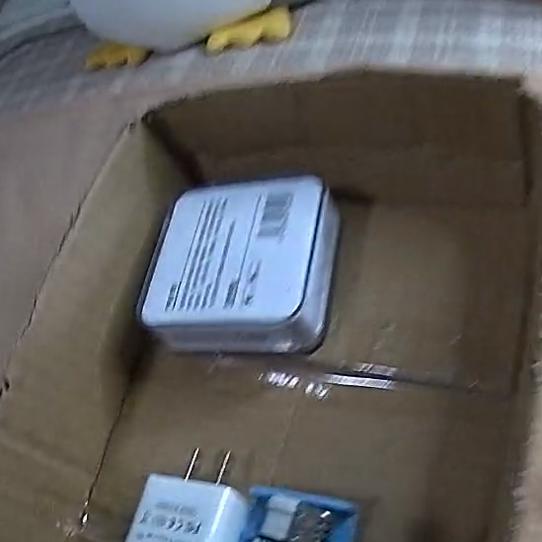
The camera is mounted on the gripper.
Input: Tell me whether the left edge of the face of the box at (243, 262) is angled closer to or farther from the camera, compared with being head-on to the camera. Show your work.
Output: Normal (right, down, forward): x=-0.34, y=-0.55, z=-0.76
Result: Farther
